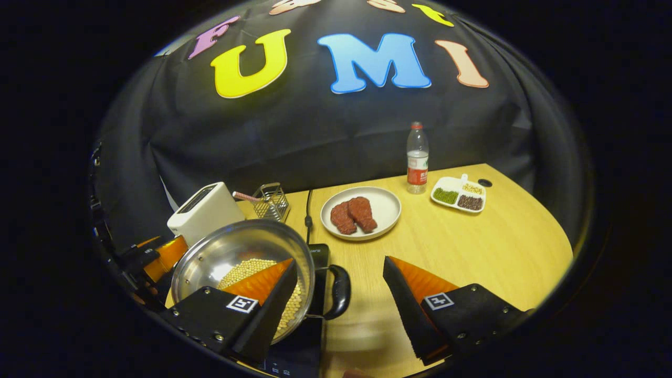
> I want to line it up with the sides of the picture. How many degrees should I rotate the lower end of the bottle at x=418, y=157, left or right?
turn it 1° right
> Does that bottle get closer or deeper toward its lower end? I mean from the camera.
deeper
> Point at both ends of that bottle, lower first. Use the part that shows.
x=415, y=193 and x=417, y=122
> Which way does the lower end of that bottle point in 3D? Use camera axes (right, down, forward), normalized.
x=0.11, y=0.92, z=0.38
